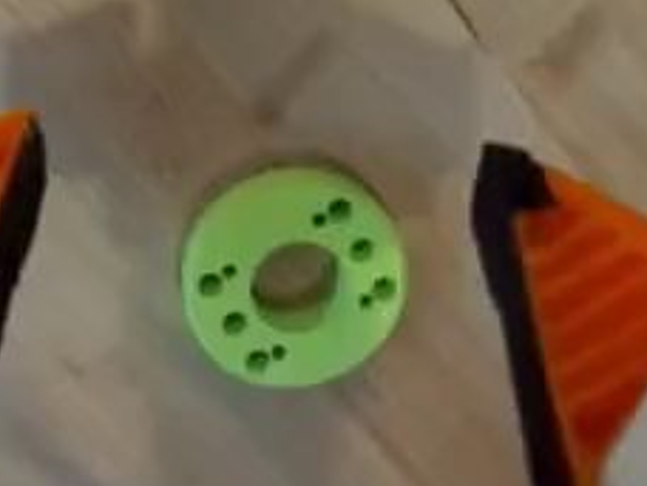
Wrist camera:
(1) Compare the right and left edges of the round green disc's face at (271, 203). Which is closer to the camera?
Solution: Left.
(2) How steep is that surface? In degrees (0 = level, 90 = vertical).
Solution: 0 deg.
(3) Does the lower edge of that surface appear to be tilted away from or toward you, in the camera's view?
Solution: Away.
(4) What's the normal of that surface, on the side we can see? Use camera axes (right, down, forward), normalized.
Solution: x=0.18, y=0.34, z=-0.92
